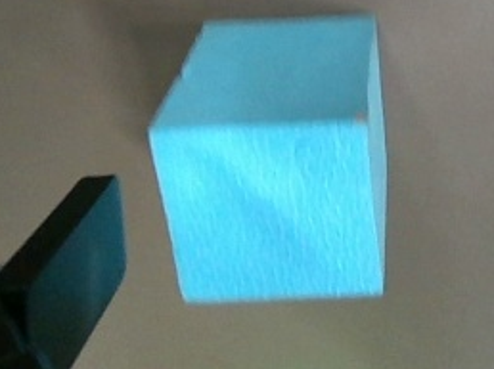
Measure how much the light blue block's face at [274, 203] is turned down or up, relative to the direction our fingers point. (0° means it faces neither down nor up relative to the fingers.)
8 degrees down.
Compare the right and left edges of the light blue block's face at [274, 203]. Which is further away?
The left edge.
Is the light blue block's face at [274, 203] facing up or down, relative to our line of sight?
Down.
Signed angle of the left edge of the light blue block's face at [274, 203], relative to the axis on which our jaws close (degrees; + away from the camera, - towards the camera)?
0
